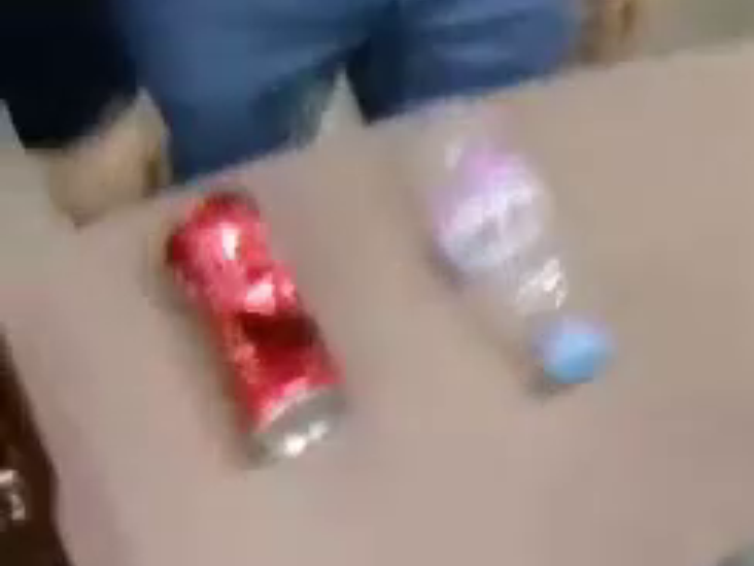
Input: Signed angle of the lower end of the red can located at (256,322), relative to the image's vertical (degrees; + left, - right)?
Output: -25
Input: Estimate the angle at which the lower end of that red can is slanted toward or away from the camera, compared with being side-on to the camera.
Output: toward the camera by 27°
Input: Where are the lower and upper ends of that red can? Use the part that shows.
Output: (316,442) and (202,200)
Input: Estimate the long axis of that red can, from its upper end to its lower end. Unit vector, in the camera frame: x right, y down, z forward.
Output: (0.44, 0.79, -0.42)
